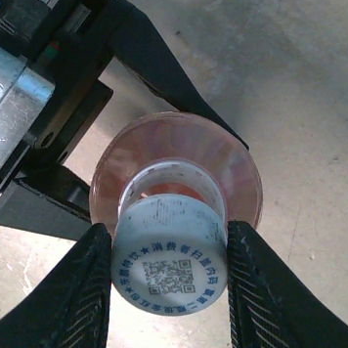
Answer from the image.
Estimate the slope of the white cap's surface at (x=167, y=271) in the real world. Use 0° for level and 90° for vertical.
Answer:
27 deg.
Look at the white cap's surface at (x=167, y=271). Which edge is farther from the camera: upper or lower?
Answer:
The lower edge.
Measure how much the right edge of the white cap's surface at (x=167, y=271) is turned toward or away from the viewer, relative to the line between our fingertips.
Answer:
0 deg.
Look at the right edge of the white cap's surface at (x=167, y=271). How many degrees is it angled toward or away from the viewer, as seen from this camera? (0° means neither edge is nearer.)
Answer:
Toward the viewer by 1 deg.
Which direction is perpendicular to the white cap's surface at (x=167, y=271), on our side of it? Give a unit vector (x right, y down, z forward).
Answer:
[0.00, 0.52, -0.85]
